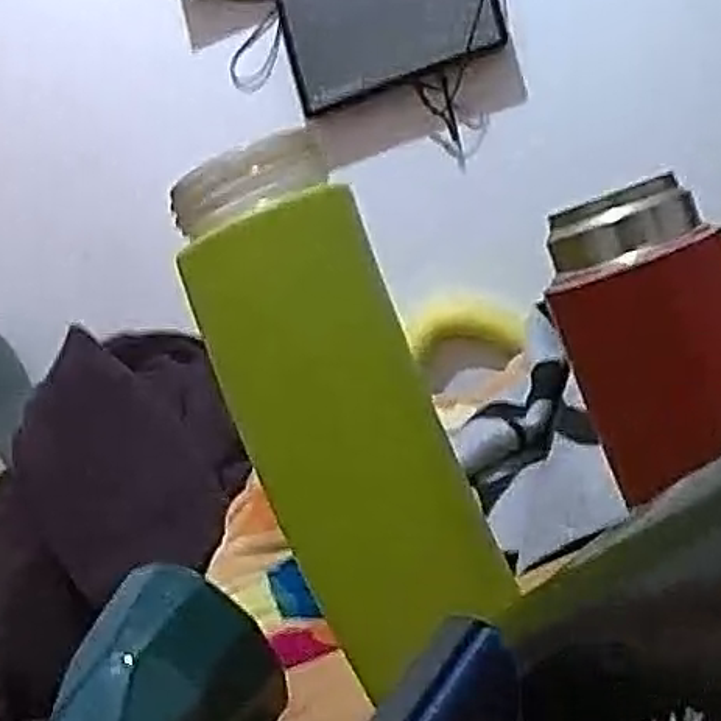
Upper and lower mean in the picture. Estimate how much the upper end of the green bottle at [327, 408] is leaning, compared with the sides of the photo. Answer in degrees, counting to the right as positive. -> -24
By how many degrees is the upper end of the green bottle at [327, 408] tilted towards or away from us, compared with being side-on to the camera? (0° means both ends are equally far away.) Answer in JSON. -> {"direction": "towards", "degrees": 6}
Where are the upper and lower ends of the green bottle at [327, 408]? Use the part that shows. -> [228, 151] and [455, 652]
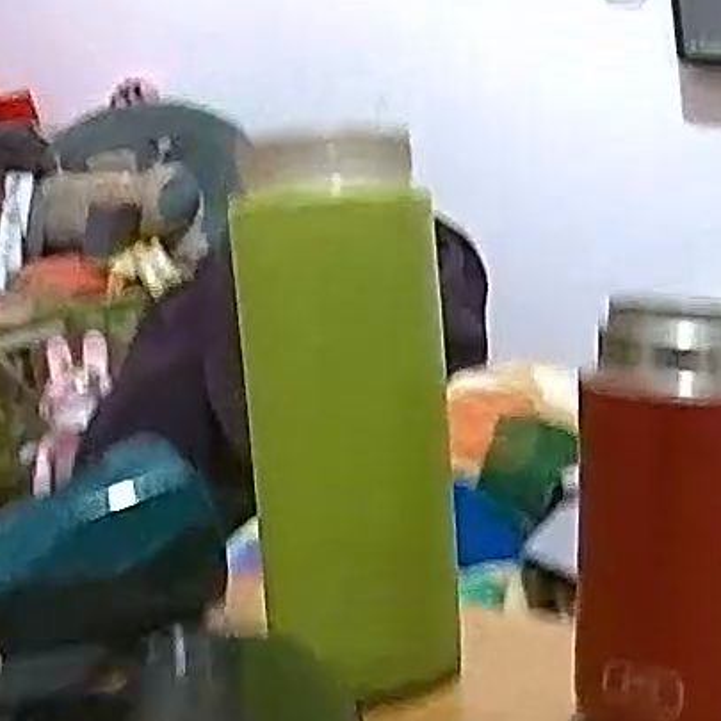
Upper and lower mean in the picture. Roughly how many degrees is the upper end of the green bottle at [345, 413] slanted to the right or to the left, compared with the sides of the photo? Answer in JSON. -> {"direction": "left", "degrees": 4}
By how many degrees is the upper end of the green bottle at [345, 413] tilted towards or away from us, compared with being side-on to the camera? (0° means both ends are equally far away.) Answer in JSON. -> {"direction": "towards", "degrees": 9}
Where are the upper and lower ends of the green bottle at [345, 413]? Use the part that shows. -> [320, 132] and [363, 700]
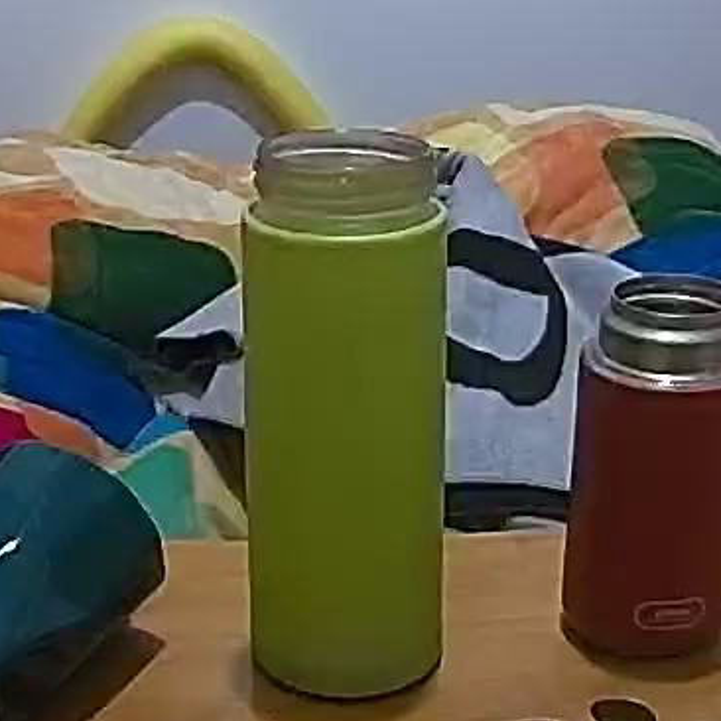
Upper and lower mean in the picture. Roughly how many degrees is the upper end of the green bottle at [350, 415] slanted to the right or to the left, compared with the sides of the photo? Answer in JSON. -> {"direction": "left", "degrees": 1}
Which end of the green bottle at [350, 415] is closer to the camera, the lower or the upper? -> upper
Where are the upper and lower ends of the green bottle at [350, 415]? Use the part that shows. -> [344, 130] and [358, 698]
